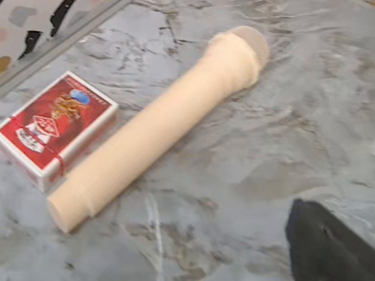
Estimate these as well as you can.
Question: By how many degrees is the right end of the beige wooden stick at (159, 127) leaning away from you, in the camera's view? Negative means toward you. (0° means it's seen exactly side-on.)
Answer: 31

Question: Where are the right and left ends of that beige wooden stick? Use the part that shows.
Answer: (261, 34) and (55, 222)

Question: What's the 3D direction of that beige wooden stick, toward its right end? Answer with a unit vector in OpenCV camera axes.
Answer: x=0.64, y=-0.58, z=0.50

